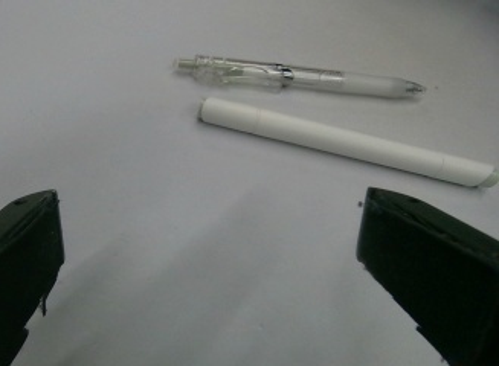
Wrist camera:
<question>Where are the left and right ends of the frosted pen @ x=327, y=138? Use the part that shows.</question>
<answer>x=200, y=107 and x=498, y=180</answer>
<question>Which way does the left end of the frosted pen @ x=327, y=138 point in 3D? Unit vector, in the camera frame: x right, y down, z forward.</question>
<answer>(-0.95, -0.24, -0.18)</answer>
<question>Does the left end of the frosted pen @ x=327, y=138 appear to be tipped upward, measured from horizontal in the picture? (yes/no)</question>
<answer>yes</answer>
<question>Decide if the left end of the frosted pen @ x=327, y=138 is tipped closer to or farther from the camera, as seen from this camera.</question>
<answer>closer to the camera</answer>
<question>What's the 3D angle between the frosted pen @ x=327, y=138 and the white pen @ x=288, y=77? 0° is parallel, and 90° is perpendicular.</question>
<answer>11 deg</answer>
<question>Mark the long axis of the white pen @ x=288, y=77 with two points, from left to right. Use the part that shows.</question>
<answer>x=174, y=66 and x=425, y=90</answer>
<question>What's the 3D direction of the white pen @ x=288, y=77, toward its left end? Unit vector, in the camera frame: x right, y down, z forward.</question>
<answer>(-0.96, -0.07, -0.27)</answer>
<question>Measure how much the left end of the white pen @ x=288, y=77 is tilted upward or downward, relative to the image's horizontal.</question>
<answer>upward by 5 deg</answer>
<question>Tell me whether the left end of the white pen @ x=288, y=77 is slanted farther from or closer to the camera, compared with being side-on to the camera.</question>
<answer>closer to the camera</answer>
